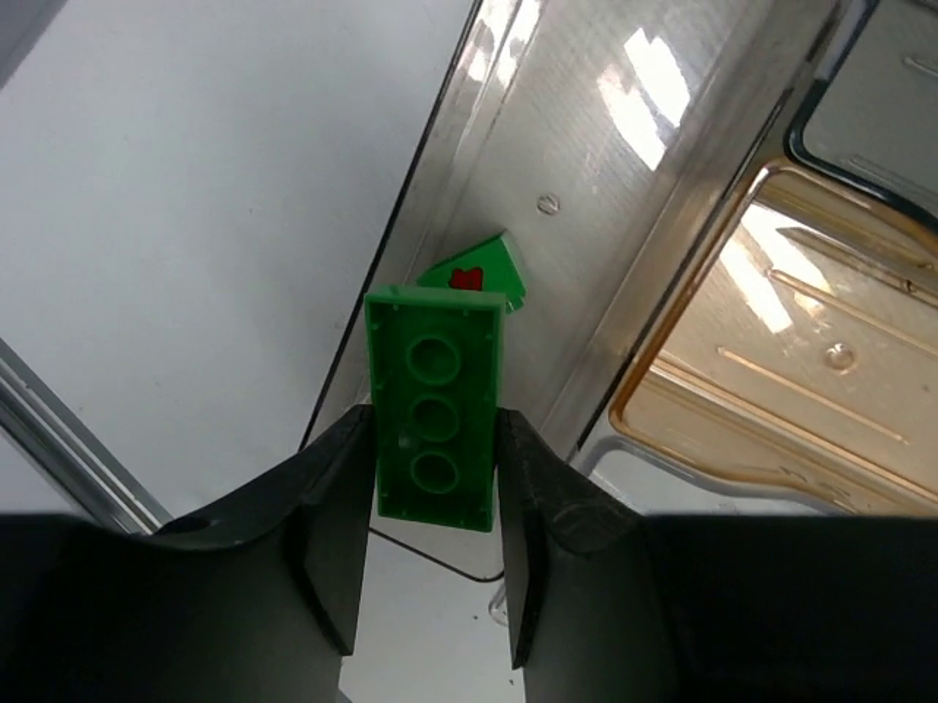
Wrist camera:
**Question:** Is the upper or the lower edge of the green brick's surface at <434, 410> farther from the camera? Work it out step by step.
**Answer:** Normal (right, down, forward): [-0.11, 0.34, -0.94]
Result: lower

